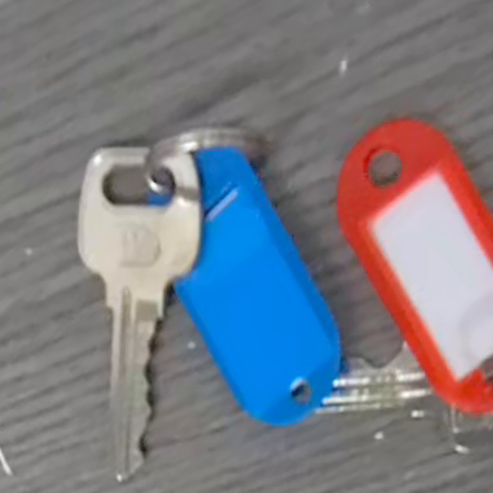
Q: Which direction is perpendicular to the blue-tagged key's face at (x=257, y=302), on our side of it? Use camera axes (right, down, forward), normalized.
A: x=-0.34, y=-0.20, z=-0.92
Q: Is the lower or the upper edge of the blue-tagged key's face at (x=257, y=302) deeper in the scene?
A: Upper.
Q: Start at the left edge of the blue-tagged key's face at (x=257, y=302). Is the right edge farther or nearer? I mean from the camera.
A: Nearer.
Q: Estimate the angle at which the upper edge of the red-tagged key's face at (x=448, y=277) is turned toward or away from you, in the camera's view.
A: 13° away.
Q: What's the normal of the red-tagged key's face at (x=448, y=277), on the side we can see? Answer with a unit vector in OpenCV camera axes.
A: x=-0.25, y=-0.25, z=-0.94
